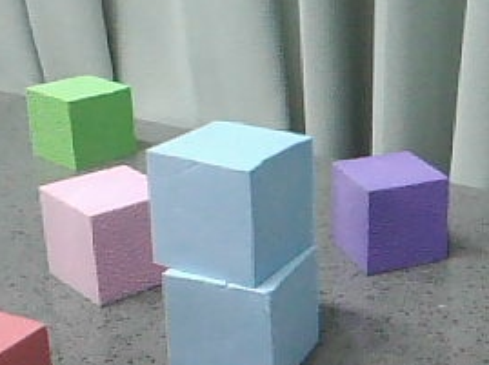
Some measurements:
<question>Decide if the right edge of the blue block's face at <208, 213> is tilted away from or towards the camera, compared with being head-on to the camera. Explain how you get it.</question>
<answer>Normal (right, down, forward): x=-0.55, y=0.31, z=-0.78
Result: Towards</answer>
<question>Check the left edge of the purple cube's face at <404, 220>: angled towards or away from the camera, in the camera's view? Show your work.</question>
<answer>Normal (right, down, forward): x=0.32, y=0.32, z=-0.89
Result: Towards</answer>
